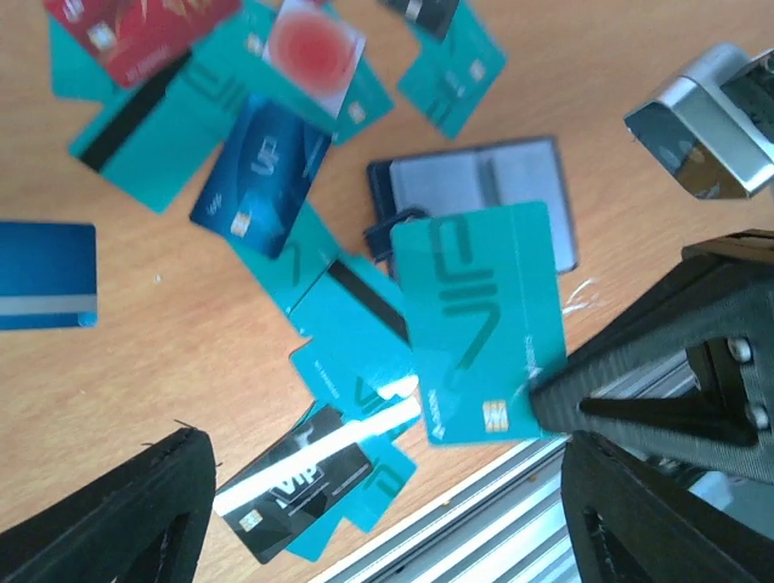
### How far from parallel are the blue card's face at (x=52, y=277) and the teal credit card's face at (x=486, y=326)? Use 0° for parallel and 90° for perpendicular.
27 deg.

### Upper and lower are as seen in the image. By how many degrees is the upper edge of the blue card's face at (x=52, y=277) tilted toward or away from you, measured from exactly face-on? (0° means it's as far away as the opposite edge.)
Away by 2 deg.

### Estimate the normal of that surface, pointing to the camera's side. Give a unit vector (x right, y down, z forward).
(0.40, 0.00, -0.92)

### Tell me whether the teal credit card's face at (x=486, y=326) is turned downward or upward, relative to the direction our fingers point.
Up.

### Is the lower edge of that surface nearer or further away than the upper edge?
Further away.

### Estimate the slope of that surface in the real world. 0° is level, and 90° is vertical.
27 deg.

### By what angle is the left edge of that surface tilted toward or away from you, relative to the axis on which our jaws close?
Away by 1 deg.

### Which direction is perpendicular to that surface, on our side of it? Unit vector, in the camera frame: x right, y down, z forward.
(-0.04, 0.15, -0.99)

